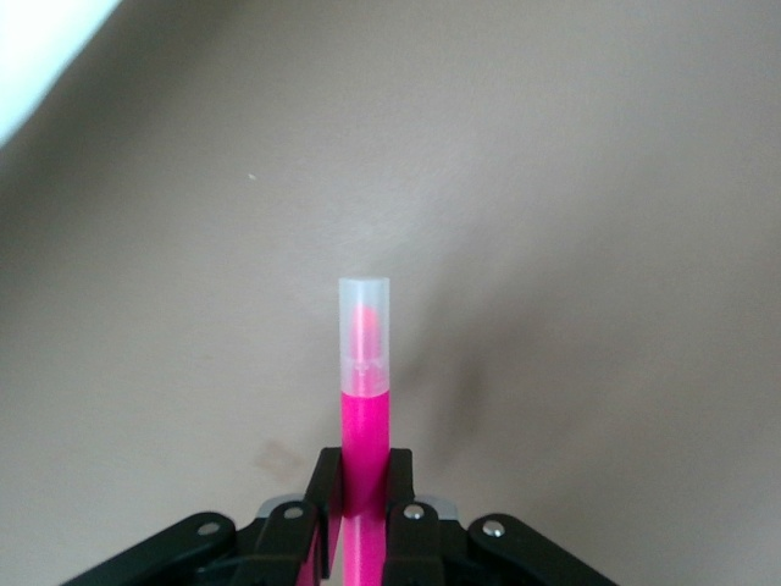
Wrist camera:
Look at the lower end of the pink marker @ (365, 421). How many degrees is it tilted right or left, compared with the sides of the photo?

0°

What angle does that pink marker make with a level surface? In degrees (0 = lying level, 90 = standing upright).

9°

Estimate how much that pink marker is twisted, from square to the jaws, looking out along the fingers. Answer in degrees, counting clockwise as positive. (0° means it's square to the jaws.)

1

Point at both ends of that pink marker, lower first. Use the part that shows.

(364, 585) and (366, 278)

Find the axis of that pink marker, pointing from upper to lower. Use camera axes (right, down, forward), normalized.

[0.00, 0.99, -0.11]

